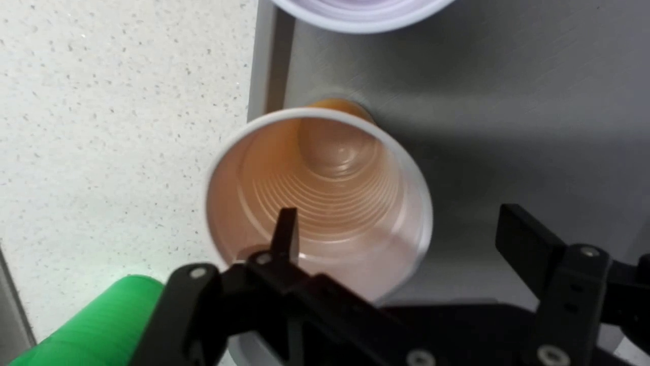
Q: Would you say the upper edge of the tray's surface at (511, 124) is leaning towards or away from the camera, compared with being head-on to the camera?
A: Towards
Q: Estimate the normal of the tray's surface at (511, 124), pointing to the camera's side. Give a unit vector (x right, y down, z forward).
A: [-0.09, 0.39, -0.92]
